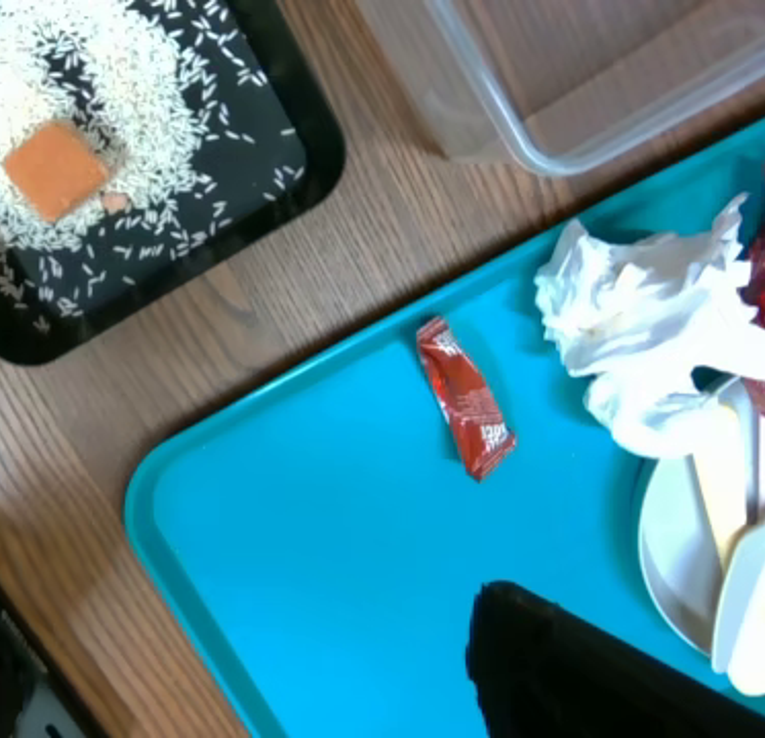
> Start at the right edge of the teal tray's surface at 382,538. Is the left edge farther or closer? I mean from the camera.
Closer
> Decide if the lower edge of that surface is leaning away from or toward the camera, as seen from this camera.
Away from the camera
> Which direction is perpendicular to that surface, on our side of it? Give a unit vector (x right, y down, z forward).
(0.26, 0.22, -0.94)
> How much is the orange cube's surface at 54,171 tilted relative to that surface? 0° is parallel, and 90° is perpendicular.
9 deg
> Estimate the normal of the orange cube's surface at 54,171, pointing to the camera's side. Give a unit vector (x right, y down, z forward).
(0.17, 0.10, -0.98)
